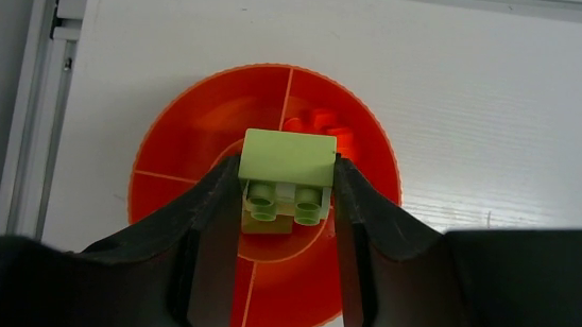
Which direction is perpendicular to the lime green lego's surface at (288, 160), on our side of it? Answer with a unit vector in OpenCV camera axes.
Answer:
x=0.01, y=-0.35, z=-0.94
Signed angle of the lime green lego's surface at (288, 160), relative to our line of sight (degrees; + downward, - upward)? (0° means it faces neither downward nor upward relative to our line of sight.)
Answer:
-21
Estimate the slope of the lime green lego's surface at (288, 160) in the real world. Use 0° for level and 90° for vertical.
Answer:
18°
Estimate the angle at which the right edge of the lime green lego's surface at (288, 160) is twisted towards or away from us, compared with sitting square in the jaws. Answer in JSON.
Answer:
{"direction": "away", "degrees": 3}
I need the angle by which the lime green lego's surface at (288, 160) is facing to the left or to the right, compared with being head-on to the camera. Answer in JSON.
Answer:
{"direction": "none", "degrees": 0}
